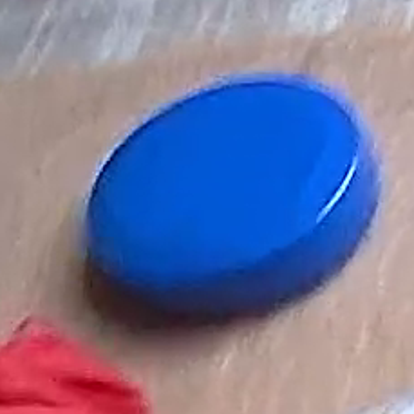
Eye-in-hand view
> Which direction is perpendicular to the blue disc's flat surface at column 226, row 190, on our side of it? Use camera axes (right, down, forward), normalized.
(-0.38, -0.64, -0.67)
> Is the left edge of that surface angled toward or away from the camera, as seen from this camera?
Away from the camera
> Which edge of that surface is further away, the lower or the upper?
The upper edge
